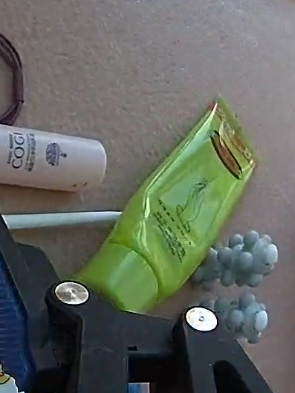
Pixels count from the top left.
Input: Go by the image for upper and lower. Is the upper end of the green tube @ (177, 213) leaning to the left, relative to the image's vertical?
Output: no
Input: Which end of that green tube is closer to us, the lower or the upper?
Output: the lower end
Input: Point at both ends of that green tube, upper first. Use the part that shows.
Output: (239, 110) and (104, 307)
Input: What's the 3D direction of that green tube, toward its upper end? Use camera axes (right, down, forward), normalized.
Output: x=0.40, y=-0.46, z=0.79
